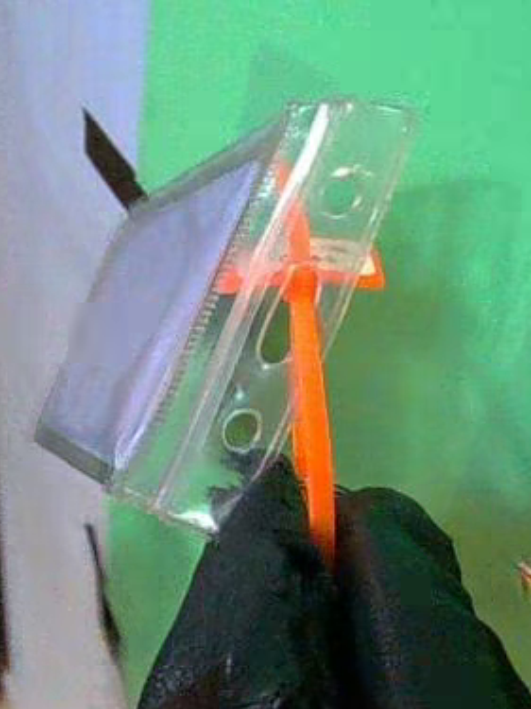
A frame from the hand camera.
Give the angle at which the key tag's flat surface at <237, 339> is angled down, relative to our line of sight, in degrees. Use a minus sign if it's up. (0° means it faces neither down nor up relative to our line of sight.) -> -7
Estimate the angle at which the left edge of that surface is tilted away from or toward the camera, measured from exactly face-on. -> 13 degrees away
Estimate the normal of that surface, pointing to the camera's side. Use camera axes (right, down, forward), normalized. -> x=-0.18, y=-0.10, z=-0.98
